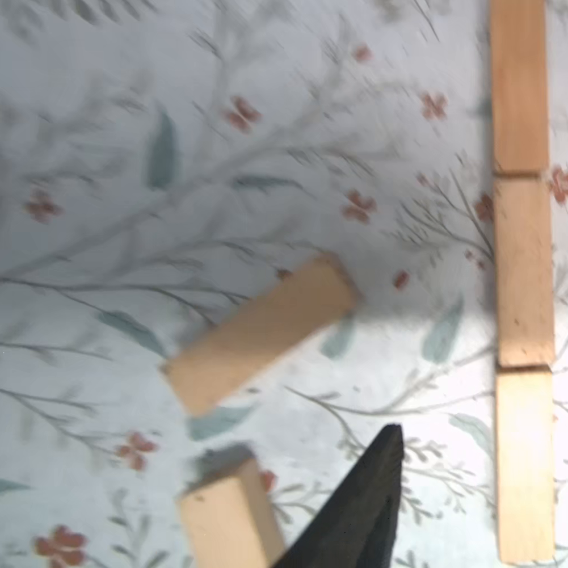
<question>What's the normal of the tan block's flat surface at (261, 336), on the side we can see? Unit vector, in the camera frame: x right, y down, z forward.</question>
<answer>(-0.41, 0.13, -0.90)</answer>
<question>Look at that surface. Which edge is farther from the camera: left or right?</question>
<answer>left</answer>
